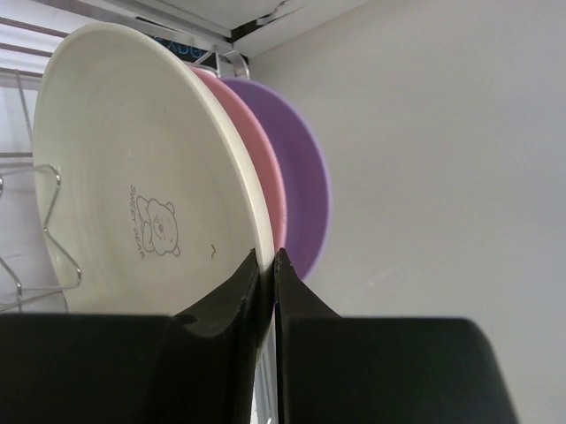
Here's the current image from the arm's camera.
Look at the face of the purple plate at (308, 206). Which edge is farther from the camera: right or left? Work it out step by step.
Normal (right, down, forward): x=-0.61, y=0.06, z=-0.79
Result: Left
